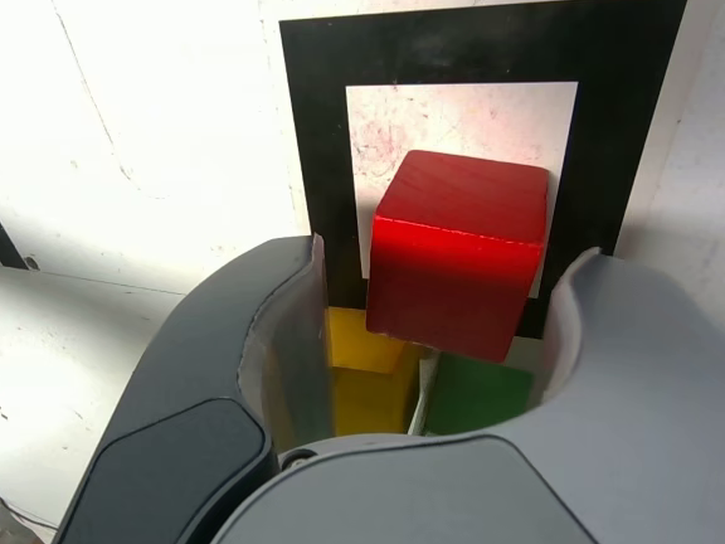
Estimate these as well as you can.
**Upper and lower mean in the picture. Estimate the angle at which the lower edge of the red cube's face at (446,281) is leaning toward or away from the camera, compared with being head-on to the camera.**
36° away

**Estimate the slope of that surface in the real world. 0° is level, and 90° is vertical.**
3°

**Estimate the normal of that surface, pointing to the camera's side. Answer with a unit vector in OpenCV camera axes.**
x=-0.31, y=0.56, z=-0.77

